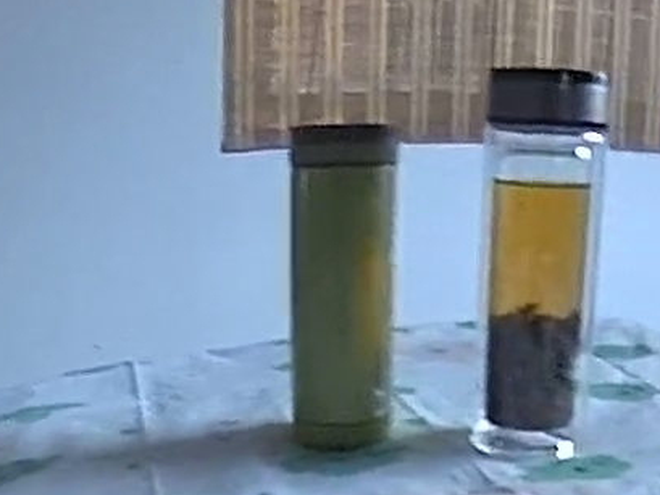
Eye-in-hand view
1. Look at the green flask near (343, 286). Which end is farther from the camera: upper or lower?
the lower end
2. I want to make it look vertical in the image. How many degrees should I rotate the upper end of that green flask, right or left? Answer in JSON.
{"turn": "none", "degrees": 0}
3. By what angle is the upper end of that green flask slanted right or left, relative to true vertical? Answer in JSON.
{"direction": "none", "degrees": 0}
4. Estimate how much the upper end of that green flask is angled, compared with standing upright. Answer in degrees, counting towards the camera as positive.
-2
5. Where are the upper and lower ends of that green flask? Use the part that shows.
(344, 123) and (346, 451)
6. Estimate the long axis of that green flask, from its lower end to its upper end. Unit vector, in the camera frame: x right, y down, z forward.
x=-0.03, y=-0.99, z=-0.10
